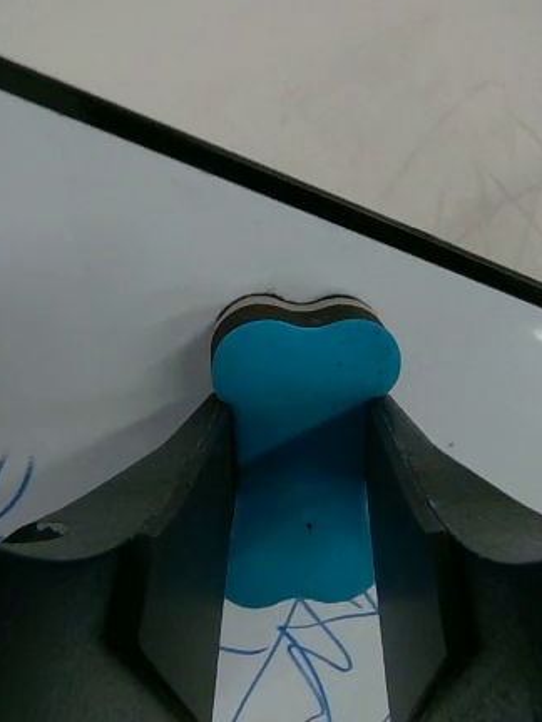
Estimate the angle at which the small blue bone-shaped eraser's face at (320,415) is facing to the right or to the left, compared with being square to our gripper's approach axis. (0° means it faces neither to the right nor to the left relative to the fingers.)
5 degrees to the right.
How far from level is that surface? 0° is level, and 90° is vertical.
41 degrees.
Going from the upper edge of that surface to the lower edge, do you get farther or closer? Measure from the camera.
Farther.
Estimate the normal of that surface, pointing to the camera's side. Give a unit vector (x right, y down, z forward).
(0.02, 0.40, -0.92)
